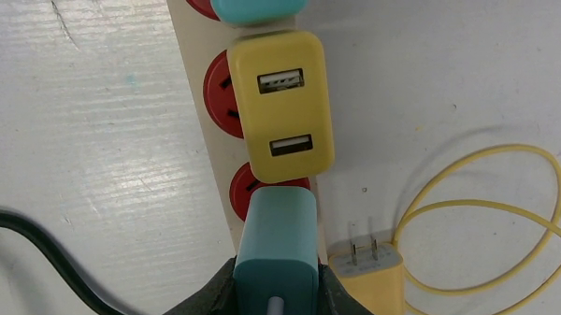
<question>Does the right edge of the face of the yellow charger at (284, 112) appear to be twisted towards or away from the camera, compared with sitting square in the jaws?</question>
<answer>away from the camera</answer>
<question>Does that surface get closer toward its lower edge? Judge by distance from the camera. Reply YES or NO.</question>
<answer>NO</answer>
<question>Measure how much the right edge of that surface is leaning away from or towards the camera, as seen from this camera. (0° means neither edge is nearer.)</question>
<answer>away from the camera by 6 degrees</answer>
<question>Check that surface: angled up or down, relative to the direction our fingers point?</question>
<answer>up</answer>
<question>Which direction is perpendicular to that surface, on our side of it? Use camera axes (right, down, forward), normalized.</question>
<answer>[0.09, 0.35, -0.93]</answer>
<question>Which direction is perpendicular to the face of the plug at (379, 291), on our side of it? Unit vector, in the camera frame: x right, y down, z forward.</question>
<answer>[0.15, 0.26, -0.96]</answer>
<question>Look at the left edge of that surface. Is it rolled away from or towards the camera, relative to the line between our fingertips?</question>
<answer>towards the camera</answer>
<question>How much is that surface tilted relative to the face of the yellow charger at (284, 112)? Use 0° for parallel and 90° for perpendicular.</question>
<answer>6 degrees</answer>
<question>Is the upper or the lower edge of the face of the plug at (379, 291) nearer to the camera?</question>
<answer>the upper edge</answer>
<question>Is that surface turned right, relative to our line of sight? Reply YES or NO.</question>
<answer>YES</answer>
